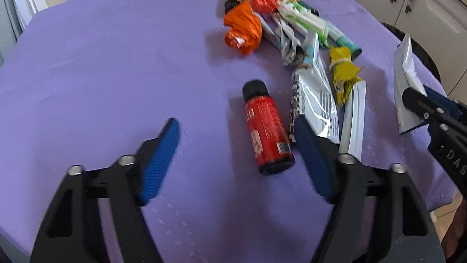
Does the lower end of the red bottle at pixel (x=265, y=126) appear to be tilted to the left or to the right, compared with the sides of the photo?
Right
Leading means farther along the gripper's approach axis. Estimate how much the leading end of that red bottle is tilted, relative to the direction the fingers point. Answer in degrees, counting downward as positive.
-26
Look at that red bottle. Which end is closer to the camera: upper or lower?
Lower
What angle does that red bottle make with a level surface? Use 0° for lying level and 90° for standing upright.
4 degrees
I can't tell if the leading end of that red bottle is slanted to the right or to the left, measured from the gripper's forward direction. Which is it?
Left
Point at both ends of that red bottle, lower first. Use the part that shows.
(x=278, y=173) and (x=252, y=80)
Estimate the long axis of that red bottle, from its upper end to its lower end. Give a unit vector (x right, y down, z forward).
(0.13, 0.85, -0.51)
